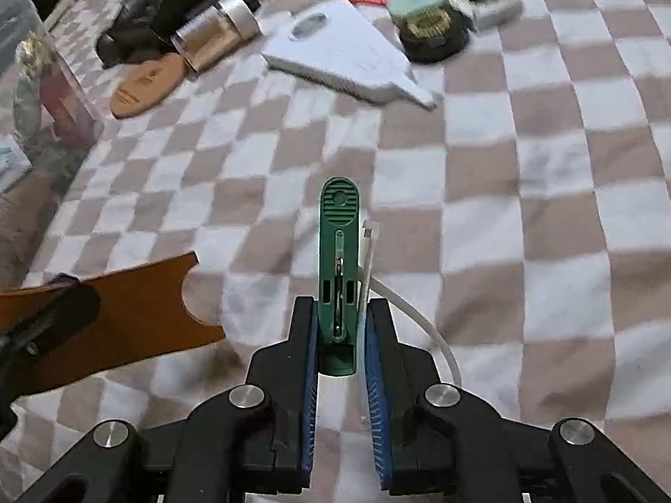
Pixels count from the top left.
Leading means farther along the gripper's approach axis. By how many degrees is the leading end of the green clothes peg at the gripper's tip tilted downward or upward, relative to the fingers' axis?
Up by 64°

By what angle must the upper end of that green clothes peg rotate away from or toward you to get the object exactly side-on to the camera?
Turn it toward me by 1°

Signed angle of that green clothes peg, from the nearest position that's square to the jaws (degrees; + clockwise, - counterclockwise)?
1

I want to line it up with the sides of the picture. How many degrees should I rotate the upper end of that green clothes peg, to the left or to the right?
Turn it left by 1°

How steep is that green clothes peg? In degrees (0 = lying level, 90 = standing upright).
24°

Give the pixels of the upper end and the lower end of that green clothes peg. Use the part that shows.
[340, 177] and [337, 375]

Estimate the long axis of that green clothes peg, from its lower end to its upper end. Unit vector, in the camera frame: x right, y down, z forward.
[0.02, -1.00, 0.07]

